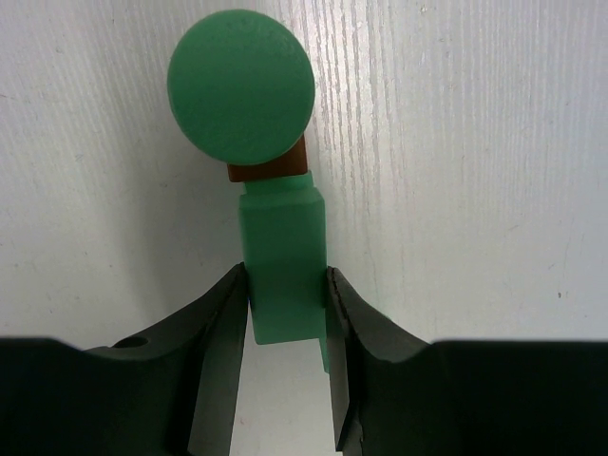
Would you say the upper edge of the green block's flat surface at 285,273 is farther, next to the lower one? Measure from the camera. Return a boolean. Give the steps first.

Normal (right, down, forward): (0.08, 0.36, -0.93)
Result: False

